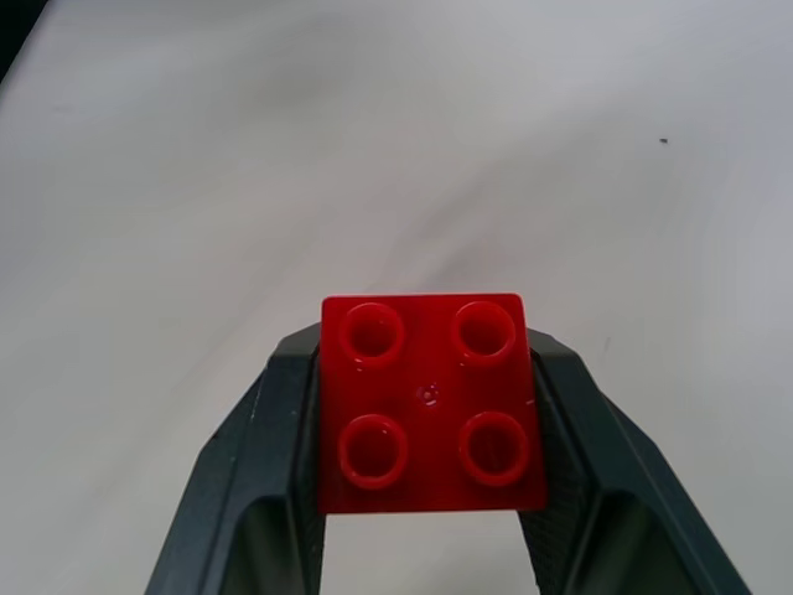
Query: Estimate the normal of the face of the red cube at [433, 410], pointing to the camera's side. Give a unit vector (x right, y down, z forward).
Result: [-0.02, -0.26, -0.96]
